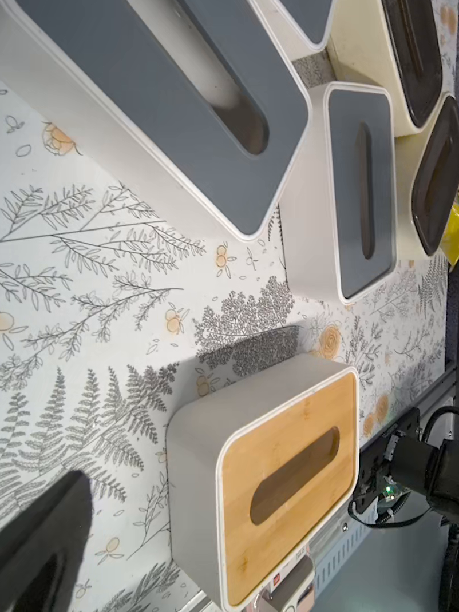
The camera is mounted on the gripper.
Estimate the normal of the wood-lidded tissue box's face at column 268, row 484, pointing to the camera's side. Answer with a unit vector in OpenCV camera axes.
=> (0.68, 0.12, -0.72)
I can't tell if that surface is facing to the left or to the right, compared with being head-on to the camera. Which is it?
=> Right
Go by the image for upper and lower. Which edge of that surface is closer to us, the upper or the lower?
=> Upper
